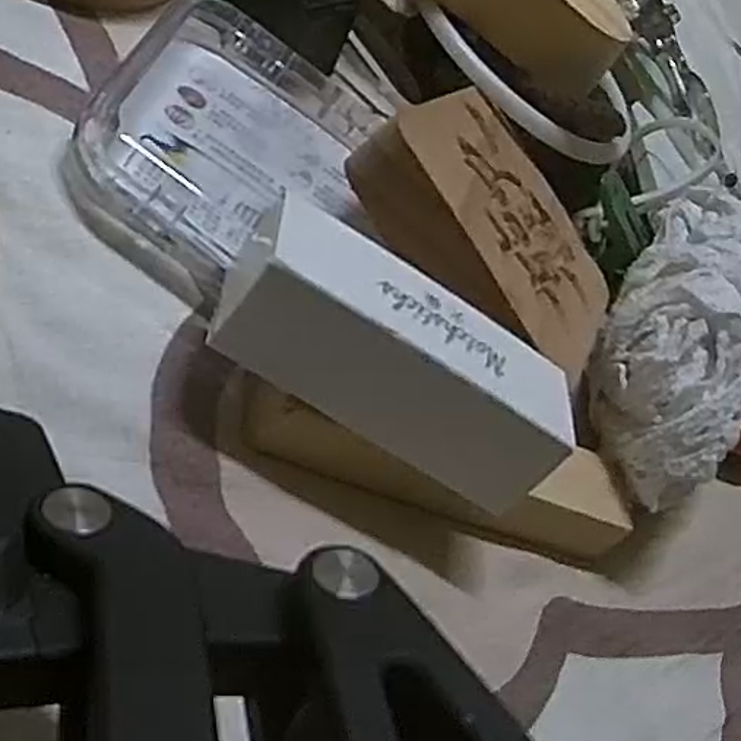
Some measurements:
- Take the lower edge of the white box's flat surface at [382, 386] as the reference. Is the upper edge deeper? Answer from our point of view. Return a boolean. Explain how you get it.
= Normal (right, down, forward): (-0.01, 0.61, -0.79)
Result: False
